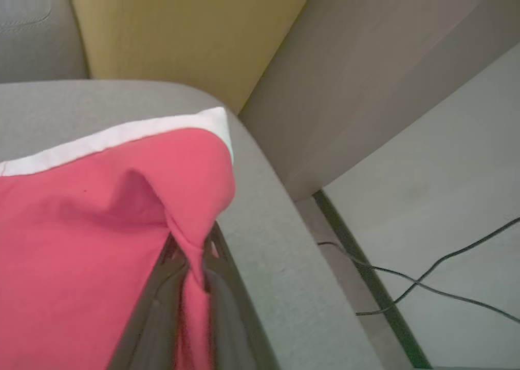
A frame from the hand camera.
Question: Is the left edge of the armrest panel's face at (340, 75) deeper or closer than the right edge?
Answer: deeper

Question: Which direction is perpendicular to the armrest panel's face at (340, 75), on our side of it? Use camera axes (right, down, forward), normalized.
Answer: (-0.70, 0.22, -0.68)

